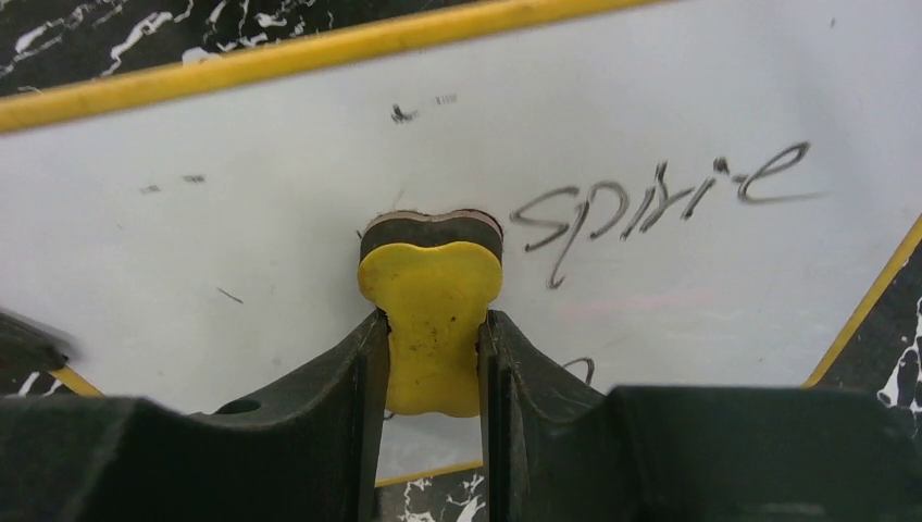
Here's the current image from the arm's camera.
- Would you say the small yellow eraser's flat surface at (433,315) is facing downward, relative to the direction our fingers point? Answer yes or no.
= no
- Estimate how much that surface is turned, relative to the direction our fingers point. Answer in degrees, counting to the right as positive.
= 0
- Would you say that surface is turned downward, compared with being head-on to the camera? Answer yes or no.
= yes
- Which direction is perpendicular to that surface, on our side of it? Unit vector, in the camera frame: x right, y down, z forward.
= [0.02, 0.52, -0.86]
